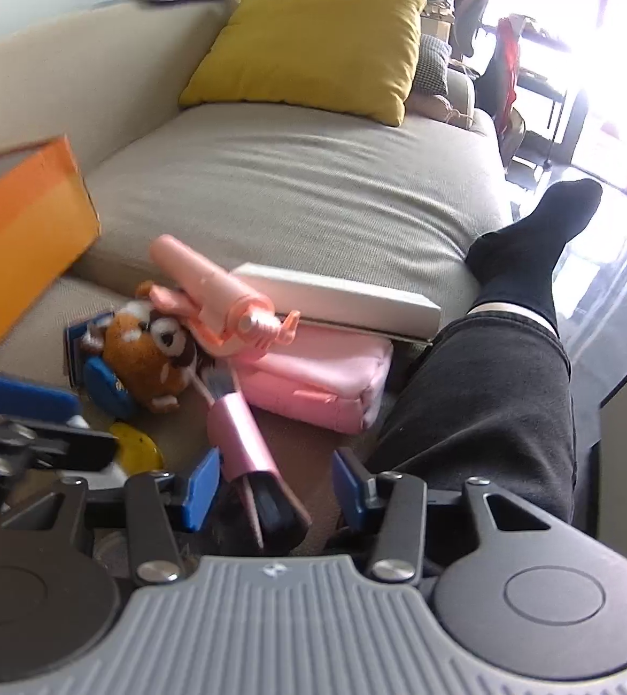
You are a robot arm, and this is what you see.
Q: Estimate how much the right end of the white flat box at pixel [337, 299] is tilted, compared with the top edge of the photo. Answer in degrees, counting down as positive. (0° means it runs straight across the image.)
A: 13
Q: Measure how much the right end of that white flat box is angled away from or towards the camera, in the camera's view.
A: 3° towards.
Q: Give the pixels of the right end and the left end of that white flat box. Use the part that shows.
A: [442, 325] and [231, 276]
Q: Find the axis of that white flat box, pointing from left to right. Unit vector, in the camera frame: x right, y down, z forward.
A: [0.97, 0.23, -0.07]
